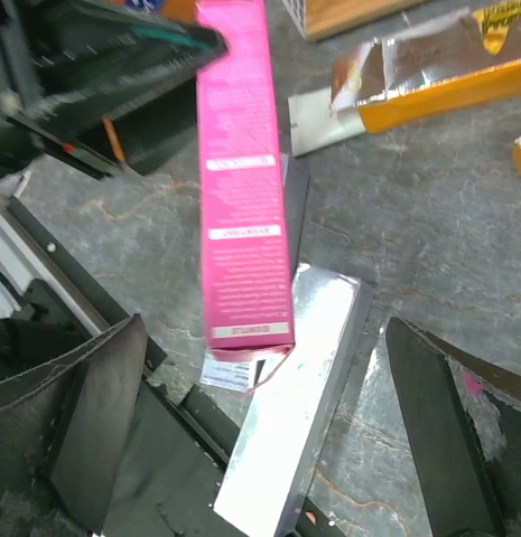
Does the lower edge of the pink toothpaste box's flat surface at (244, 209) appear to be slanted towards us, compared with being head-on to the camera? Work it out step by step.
Normal (right, down, forward): (-0.06, -0.27, -0.96)
Result: yes

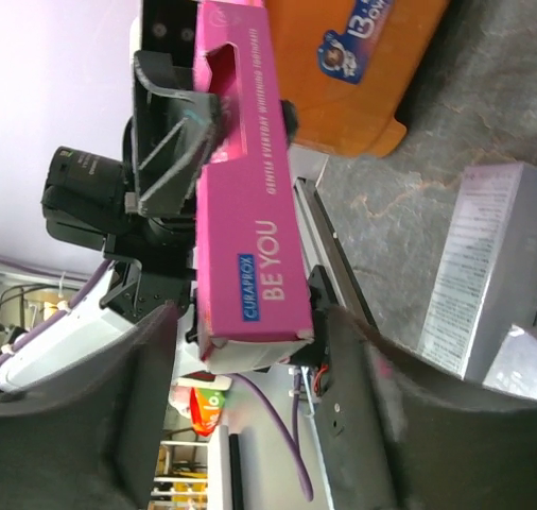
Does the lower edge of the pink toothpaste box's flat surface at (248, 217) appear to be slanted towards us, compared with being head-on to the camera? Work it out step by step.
Normal (right, down, forward): (0.18, -0.43, -0.88)
Result: yes

